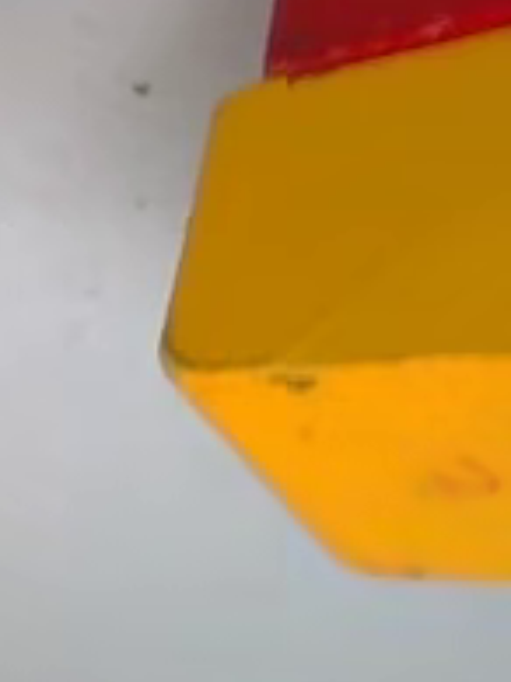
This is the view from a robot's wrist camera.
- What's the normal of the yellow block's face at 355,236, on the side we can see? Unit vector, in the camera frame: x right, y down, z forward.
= x=-0.40, y=-0.56, z=-0.72
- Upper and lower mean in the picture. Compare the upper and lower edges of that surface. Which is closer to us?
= the lower edge
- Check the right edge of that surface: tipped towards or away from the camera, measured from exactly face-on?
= towards the camera
